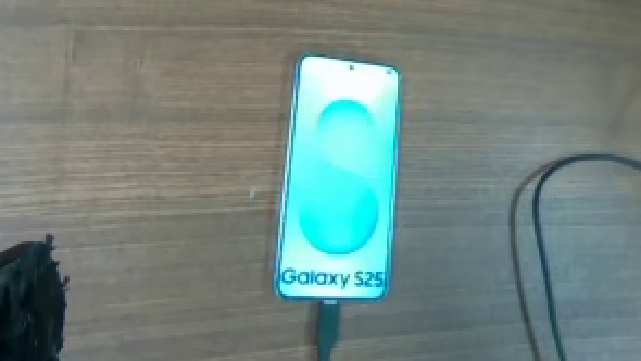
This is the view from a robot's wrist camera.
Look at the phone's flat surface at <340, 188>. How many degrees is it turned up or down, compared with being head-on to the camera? up by 1°
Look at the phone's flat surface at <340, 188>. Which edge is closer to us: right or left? left
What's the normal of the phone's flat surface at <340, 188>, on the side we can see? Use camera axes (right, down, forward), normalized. (0.28, -0.02, -0.96)
